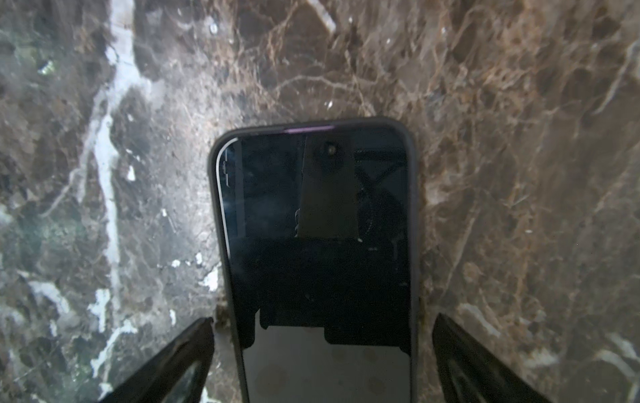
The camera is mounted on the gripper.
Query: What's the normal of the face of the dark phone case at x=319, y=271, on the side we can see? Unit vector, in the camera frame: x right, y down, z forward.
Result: (-0.02, 0.21, -0.98)
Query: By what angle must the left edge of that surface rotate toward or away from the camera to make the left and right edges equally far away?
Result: Turn it 1° toward the camera.
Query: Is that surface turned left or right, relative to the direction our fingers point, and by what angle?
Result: 1° left.
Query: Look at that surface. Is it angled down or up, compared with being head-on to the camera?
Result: Down.
